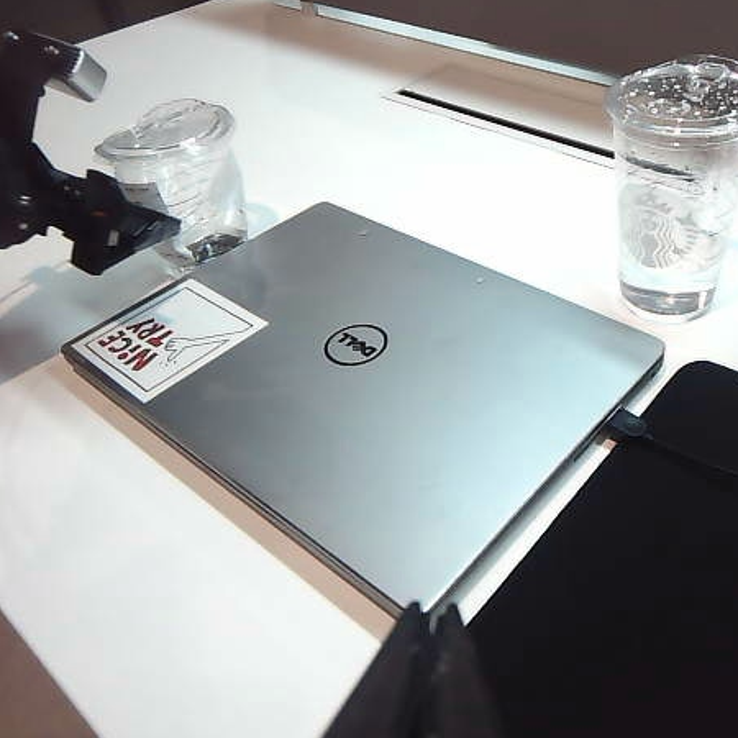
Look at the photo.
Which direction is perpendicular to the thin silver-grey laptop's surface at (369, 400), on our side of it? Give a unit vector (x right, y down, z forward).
(-0.17, -0.73, -0.66)
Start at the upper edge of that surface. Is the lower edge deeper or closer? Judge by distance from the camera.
Closer
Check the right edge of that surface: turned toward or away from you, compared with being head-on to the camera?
Toward
